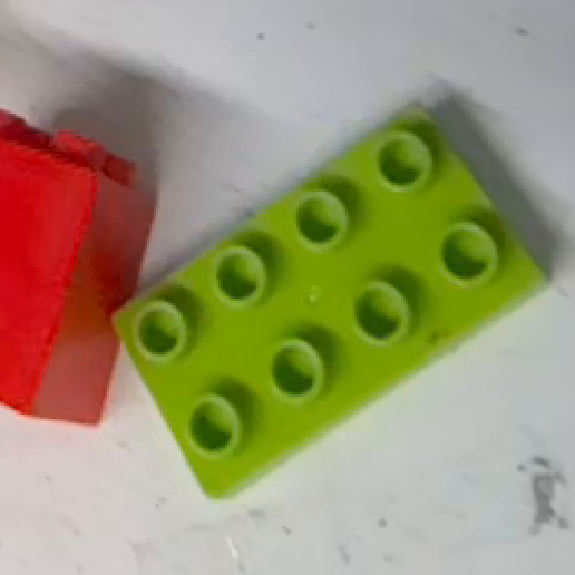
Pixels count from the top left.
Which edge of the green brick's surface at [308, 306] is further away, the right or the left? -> left
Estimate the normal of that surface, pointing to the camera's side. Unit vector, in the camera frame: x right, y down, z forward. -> (-0.23, -0.10, -0.97)
